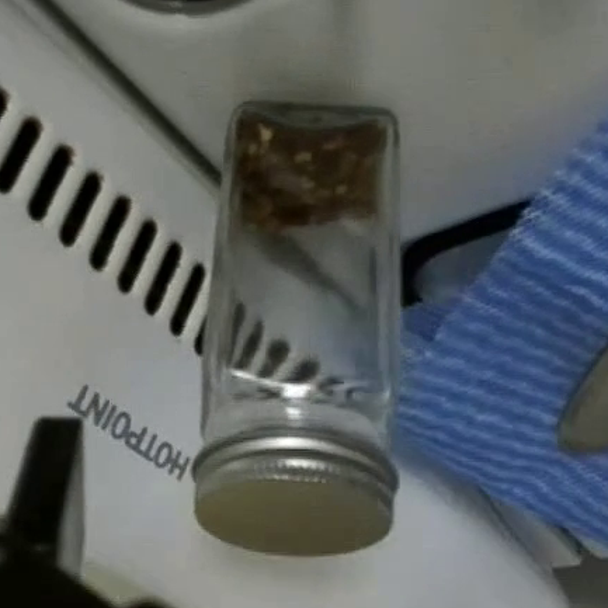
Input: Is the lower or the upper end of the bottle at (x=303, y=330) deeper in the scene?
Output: upper
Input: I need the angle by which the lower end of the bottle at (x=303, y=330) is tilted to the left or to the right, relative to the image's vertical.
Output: left by 4 deg
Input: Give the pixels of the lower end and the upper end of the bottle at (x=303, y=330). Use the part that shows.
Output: (x=289, y=555) and (x=318, y=104)
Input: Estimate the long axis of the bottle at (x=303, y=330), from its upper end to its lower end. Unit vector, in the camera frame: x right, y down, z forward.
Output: (-0.05, 0.83, -0.56)
